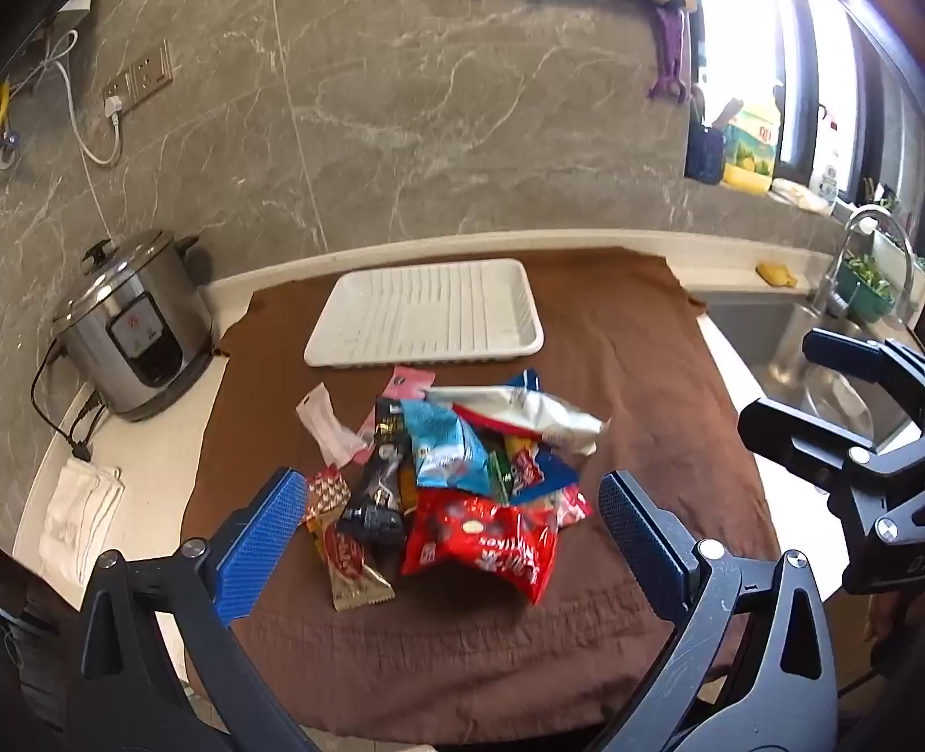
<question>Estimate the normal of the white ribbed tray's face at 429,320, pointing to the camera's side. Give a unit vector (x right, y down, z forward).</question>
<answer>x=-0.06, y=-0.68, z=-0.73</answer>
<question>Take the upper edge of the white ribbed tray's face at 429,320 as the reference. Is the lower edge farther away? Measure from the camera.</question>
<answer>no</answer>
